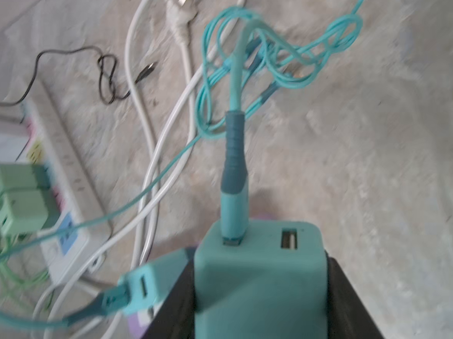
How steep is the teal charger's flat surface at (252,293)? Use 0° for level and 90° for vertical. 23 degrees
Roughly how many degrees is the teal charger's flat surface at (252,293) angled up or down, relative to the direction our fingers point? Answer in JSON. {"direction": "up", "degrees": 25}
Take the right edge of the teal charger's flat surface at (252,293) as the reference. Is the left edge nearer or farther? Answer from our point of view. Farther
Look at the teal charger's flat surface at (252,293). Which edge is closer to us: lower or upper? Upper
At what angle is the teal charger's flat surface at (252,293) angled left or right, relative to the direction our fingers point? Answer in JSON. {"direction": "left", "degrees": 6}
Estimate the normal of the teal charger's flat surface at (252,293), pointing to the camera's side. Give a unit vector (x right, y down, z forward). [-0.22, 0.17, -0.96]
